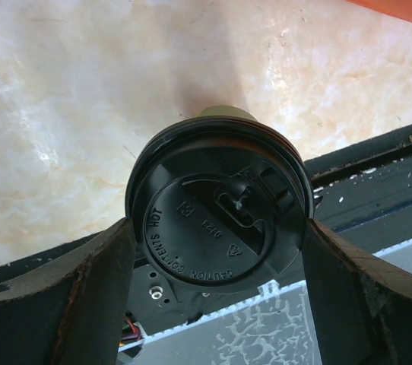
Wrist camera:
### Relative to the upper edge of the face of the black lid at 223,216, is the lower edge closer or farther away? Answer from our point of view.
farther away

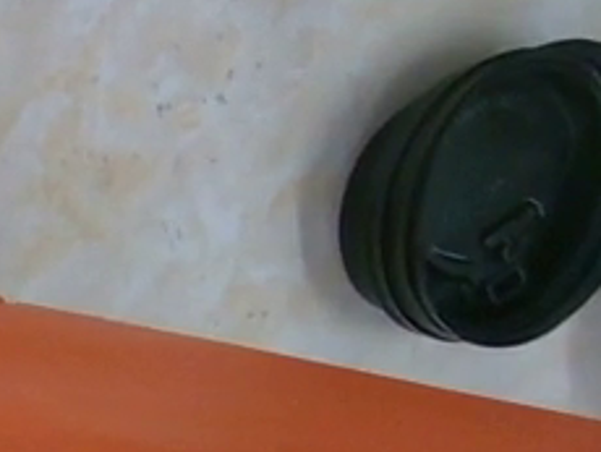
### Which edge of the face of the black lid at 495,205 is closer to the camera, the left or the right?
left

